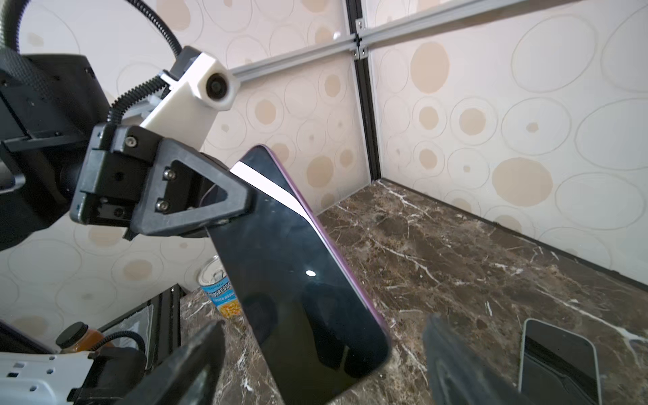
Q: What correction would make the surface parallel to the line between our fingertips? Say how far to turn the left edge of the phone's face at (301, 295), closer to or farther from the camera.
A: turn it closer to the camera by 22 degrees
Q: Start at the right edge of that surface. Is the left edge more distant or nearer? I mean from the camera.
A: more distant
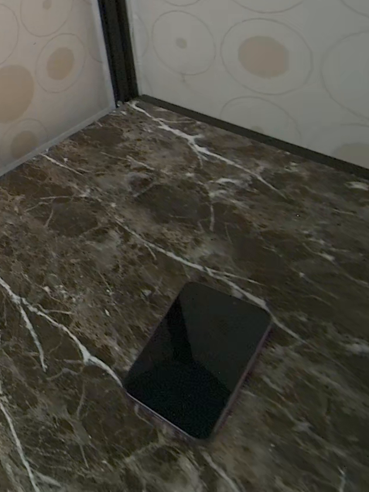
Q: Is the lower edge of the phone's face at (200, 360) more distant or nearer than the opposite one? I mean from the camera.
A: nearer
